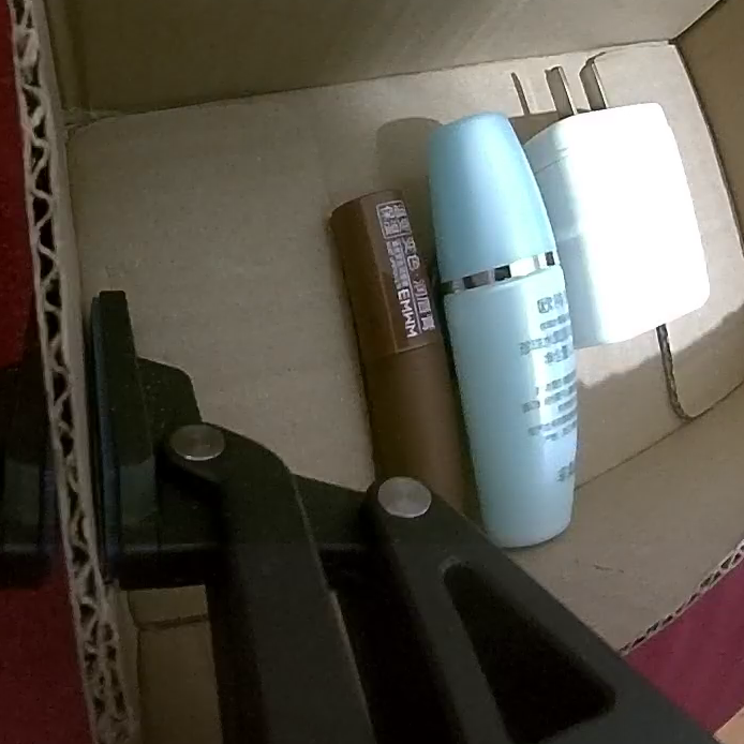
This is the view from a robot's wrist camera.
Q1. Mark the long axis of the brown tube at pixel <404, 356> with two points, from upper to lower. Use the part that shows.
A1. <363, 196> and <433, 518>

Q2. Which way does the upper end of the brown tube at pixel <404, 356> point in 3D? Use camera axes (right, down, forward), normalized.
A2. [-0.24, -0.97, -0.10]

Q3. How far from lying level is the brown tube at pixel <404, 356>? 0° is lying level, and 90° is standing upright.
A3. 2 deg

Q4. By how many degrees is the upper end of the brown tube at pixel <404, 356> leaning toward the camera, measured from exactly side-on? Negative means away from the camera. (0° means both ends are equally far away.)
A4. 5

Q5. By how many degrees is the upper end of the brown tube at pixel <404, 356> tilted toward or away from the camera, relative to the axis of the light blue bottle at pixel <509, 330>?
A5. 1 deg toward

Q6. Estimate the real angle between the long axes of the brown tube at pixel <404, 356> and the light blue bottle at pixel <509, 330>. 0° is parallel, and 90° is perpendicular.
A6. 4 deg

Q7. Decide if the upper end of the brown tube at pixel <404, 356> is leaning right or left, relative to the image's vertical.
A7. left

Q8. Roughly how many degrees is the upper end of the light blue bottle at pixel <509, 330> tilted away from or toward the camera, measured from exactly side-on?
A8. 5 deg toward

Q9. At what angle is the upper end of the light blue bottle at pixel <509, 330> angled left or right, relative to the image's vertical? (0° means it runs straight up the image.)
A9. 9 deg left

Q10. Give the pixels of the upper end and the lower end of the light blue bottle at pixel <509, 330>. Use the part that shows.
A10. <462, 119> and <528, 545>

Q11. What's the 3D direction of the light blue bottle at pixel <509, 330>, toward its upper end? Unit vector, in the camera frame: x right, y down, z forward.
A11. [-0.17, -0.98, -0.09]

